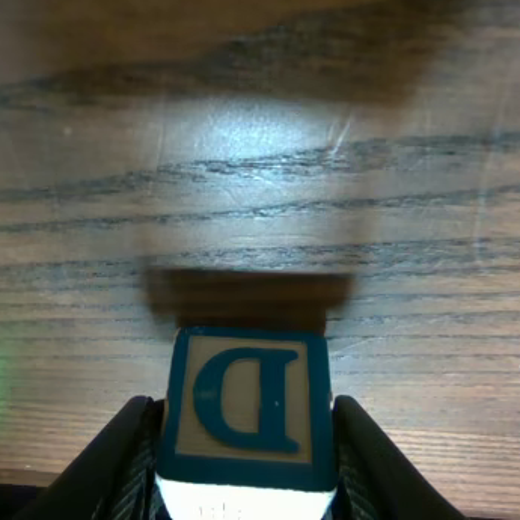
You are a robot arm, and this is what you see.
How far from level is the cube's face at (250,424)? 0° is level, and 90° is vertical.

85°

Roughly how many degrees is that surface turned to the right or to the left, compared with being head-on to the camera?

2° to the right

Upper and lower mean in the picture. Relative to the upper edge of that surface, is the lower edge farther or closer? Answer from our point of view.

closer

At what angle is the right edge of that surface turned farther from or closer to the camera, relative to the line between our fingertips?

0°

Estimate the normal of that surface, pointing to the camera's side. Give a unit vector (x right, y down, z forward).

[0.05, -0.56, -0.83]

